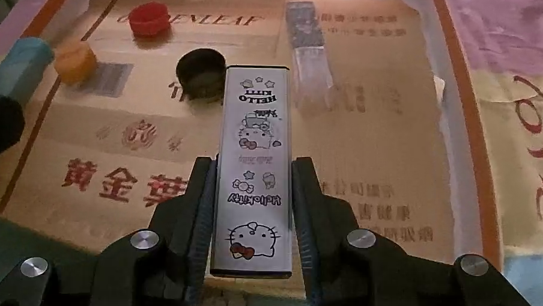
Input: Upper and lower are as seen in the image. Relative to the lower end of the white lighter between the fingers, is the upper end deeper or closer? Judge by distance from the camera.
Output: deeper
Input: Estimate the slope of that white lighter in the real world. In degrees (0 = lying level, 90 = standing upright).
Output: 6°
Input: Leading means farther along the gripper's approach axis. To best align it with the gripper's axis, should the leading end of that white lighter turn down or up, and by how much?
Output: turn it 38° down
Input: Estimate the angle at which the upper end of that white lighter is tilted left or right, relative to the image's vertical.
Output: 1° right
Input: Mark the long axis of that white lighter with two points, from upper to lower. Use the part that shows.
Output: (256, 66) and (251, 276)
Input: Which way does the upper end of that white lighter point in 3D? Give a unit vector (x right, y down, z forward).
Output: (0.00, -0.91, 0.41)
